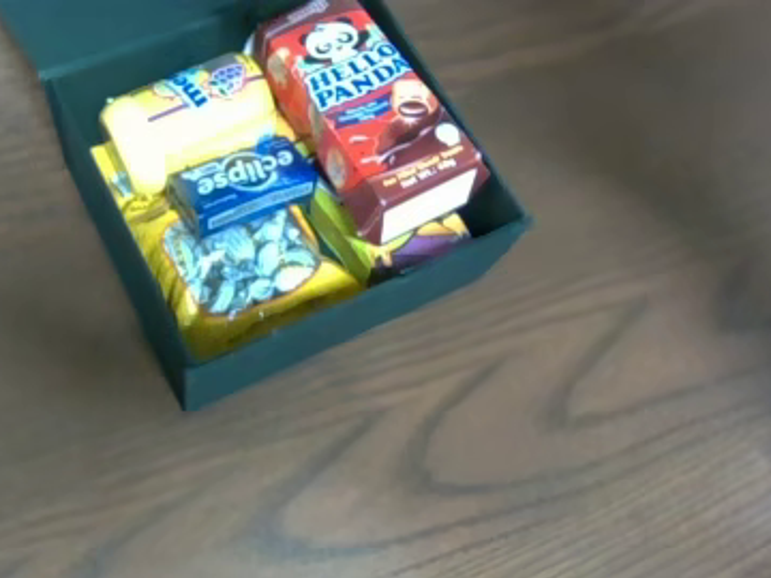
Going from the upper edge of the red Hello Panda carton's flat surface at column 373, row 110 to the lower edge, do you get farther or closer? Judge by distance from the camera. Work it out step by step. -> Normal (right, down, forward): x=0.11, y=-0.44, z=-0.89
Result: closer
